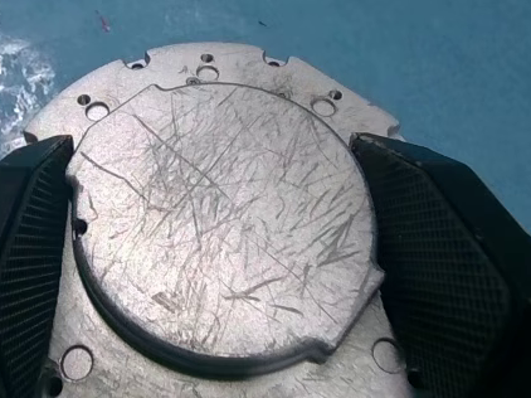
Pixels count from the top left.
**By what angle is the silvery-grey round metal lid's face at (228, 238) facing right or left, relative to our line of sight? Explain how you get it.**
Normal (right, down, forward): (0.12, -0.46, -0.88)
Result: Right by 4 deg.

